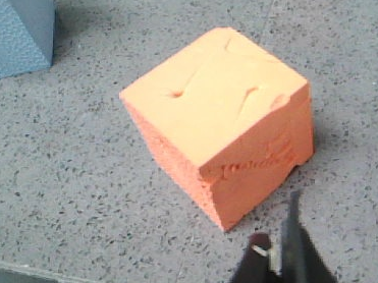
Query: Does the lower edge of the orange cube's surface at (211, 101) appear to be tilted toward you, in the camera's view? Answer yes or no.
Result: yes
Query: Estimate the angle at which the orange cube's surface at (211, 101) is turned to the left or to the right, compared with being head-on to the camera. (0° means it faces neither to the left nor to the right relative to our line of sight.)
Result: 14° left
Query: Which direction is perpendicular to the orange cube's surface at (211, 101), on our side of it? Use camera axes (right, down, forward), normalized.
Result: x=-0.23, y=-0.59, z=-0.78
